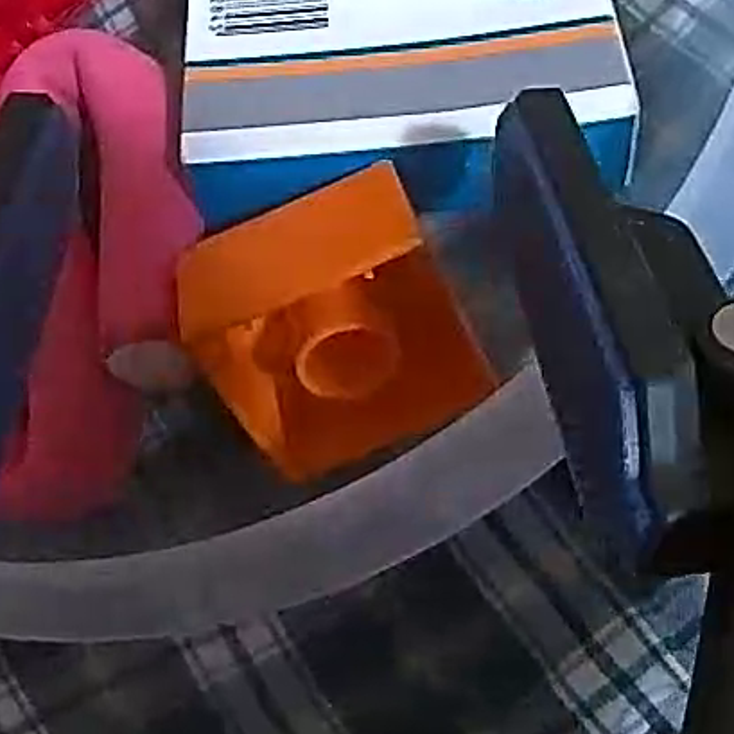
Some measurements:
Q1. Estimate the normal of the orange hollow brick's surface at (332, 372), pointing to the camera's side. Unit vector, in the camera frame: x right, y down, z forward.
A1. (0.18, 0.62, -0.76)

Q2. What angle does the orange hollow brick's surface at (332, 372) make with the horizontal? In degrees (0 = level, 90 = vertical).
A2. 65 degrees

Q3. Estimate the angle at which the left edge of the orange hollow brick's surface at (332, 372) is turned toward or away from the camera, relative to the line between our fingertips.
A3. toward by 7 degrees

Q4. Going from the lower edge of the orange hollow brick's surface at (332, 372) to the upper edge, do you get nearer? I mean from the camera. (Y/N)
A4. Y

